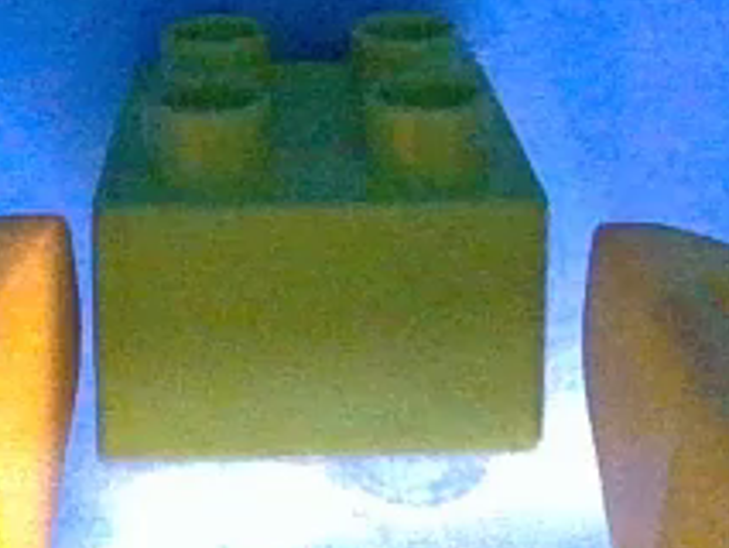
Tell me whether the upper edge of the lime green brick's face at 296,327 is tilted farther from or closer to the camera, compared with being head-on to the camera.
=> closer
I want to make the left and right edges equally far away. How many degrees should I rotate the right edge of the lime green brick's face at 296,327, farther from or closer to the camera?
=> turn it closer to the camera by 1 degree
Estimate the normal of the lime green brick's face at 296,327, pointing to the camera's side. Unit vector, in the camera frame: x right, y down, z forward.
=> (0.07, 0.40, -0.91)
